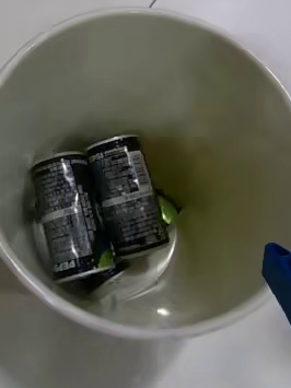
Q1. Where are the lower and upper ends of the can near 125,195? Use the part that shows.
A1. 141,255 and 110,138

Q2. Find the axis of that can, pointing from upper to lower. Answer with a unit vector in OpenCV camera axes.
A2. [0.27, 0.95, -0.18]

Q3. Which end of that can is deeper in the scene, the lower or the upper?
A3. The upper end.

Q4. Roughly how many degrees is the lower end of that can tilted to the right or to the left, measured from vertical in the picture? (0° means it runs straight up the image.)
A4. To the right by 15°.

